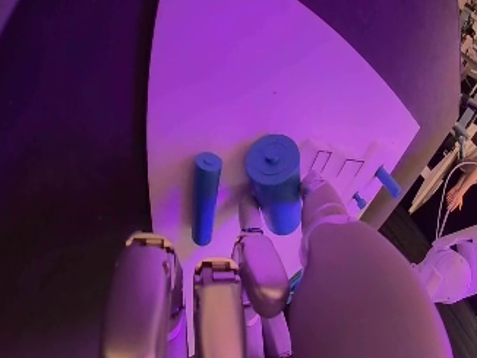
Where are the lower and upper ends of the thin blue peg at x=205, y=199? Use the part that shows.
x=202, y=246 and x=209, y=152
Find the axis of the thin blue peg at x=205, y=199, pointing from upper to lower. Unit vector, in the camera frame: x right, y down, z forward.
(-0.19, 0.82, 0.53)
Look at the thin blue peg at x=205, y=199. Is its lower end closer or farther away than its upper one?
farther away
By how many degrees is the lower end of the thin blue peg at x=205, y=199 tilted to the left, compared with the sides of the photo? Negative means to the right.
5
